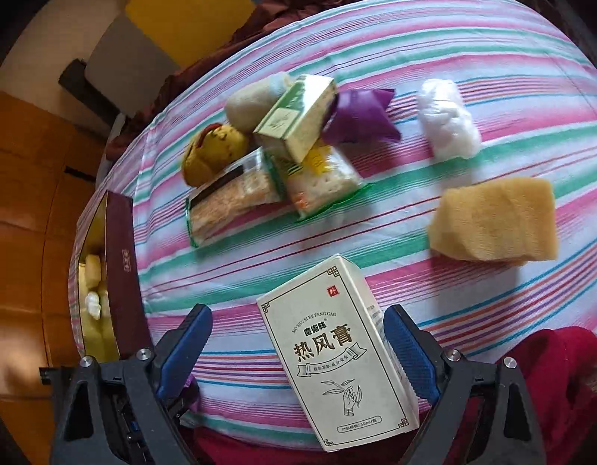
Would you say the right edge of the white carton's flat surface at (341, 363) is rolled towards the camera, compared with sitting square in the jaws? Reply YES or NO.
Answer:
YES
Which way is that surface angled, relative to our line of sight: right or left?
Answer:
left
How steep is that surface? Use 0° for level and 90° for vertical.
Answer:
2 degrees
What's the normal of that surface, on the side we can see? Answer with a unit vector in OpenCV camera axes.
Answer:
[-0.42, -0.26, -0.87]
